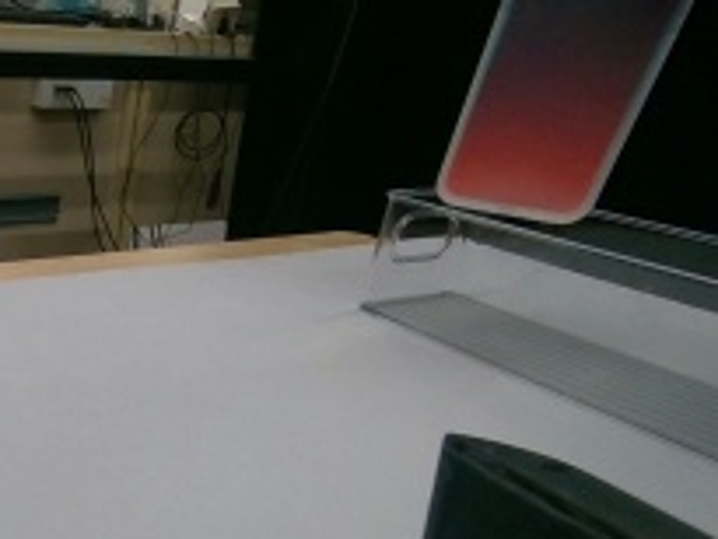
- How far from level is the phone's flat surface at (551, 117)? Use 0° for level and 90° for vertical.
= 88 deg
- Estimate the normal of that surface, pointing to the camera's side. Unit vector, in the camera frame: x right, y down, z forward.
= x=-0.25, y=0.21, z=-0.94
